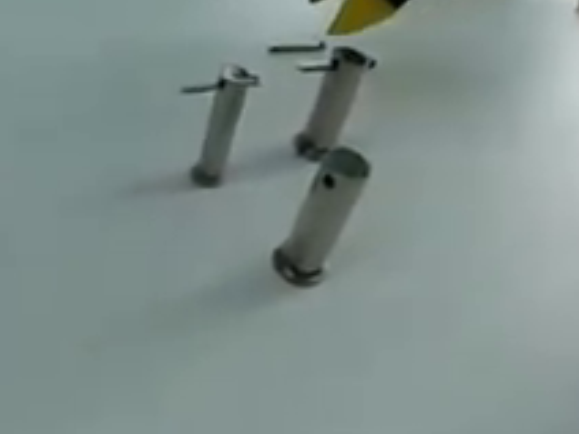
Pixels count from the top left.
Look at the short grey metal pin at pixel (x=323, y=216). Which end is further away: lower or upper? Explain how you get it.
Ends: lower (x=290, y=282); upper (x=355, y=150)
Axis, upper to lower (right, down, forward): (-0.30, 0.69, 0.66)
Result: lower
